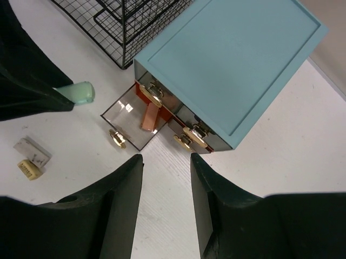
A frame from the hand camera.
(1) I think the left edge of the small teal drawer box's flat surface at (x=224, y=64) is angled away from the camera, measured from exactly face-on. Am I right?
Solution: nope
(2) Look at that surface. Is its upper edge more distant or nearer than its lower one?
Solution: more distant
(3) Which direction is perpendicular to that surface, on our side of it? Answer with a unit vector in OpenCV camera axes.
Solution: [0.15, -0.14, -0.98]
